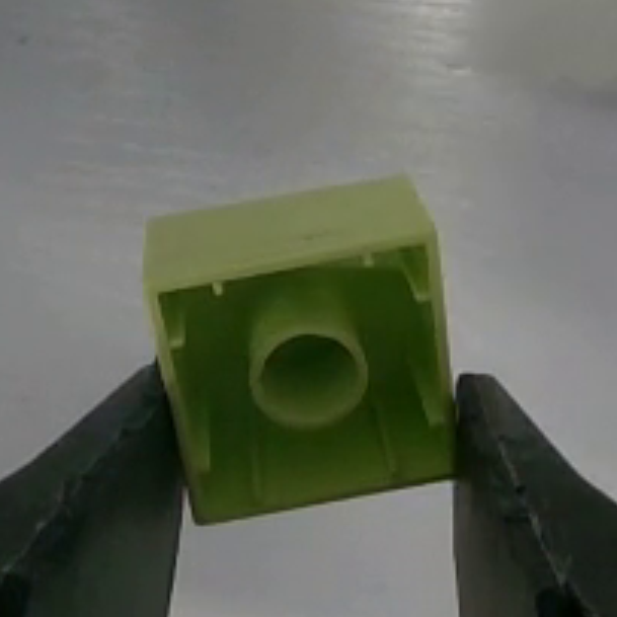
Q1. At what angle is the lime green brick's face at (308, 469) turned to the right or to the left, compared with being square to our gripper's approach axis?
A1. Right by 16°

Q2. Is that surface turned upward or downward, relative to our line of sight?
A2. Down

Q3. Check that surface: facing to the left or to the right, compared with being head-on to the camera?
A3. Right

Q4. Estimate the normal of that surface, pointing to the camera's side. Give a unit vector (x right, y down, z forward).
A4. (0.17, 0.32, -0.93)

